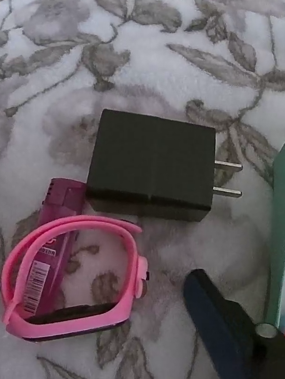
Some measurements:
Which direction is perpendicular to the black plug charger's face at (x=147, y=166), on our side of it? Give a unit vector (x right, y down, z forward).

[0.04, -0.26, -0.97]

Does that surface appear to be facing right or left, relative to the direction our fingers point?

Left

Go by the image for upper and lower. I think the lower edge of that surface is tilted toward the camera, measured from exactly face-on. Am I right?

Yes

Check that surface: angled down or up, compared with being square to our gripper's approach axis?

Up

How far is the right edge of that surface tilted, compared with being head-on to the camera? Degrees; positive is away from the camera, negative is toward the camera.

3

